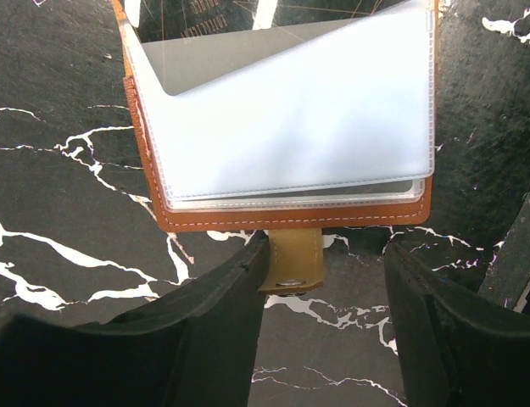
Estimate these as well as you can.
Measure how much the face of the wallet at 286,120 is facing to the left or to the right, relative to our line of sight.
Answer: to the left by 7°
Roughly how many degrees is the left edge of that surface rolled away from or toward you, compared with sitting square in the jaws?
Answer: away from me by 1°
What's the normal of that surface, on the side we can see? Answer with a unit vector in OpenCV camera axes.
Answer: [-0.17, 0.35, -0.92]
